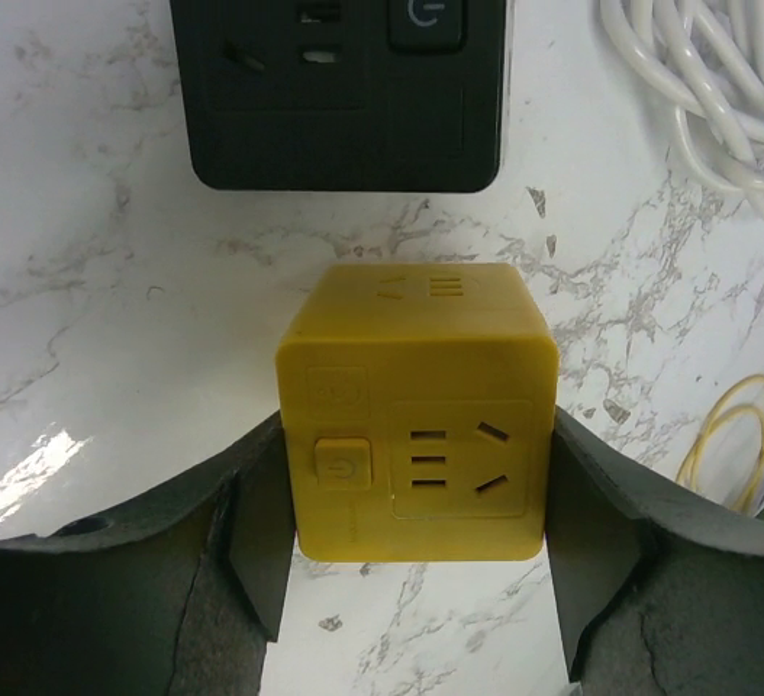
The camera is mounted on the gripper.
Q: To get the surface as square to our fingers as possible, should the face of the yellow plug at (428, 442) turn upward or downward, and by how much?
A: turn it down by 32 degrees
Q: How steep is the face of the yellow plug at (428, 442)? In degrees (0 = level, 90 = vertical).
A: 33 degrees
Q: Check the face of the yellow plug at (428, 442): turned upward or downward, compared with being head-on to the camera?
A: down
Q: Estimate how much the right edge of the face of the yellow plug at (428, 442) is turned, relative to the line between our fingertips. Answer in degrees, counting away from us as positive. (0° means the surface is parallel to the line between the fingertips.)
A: 1
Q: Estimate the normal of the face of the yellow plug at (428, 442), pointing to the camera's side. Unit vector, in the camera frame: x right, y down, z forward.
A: (-0.06, 0.32, -0.95)
